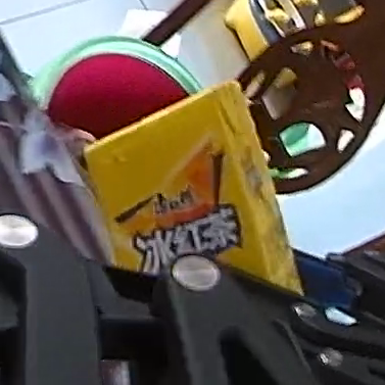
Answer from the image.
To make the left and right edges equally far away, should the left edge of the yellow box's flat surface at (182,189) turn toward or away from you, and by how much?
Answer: turn it toward me by 14 degrees
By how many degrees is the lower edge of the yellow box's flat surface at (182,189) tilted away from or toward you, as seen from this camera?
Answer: away by 8 degrees
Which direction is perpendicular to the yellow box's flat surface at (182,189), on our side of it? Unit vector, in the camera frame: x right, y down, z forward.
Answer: x=-0.23, y=0.14, z=-0.96
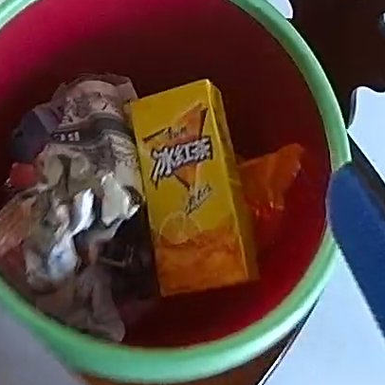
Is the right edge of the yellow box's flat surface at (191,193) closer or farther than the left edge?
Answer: closer
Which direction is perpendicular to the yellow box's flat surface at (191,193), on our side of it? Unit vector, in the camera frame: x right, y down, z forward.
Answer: x=-0.32, y=-0.09, z=-0.94
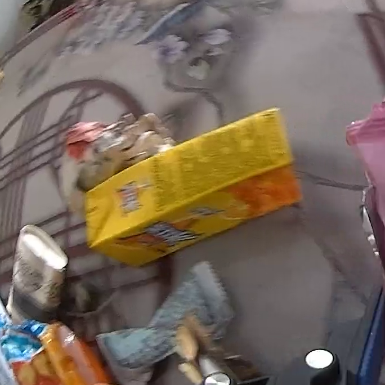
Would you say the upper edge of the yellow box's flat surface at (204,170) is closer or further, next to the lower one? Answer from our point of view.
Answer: further
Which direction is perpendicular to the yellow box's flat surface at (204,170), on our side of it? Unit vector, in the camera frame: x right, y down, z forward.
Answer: x=-0.39, y=-0.32, z=-0.86
